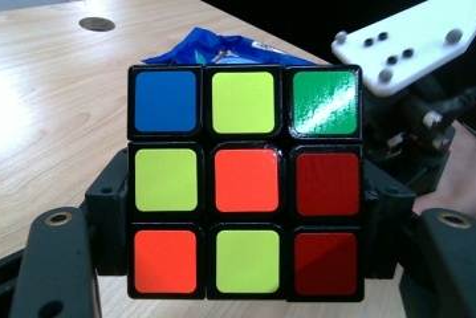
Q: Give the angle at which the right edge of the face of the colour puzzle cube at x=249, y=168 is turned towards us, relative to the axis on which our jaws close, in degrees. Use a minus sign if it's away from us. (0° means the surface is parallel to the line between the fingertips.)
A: 4
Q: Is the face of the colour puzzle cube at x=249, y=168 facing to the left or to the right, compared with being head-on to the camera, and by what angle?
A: 5° right
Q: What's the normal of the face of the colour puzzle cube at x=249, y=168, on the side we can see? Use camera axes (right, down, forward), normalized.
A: x=0.05, y=-0.05, z=-1.00
